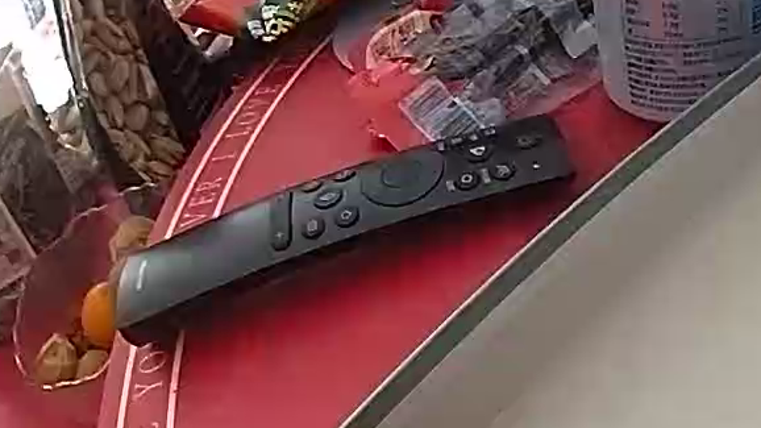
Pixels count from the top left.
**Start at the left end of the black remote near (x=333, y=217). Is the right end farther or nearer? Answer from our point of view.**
Nearer

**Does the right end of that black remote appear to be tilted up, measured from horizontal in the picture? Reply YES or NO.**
YES

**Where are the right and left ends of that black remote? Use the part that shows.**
(x=568, y=138) and (x=109, y=310)

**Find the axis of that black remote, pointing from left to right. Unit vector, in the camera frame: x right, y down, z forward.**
(0.95, -0.30, -0.10)

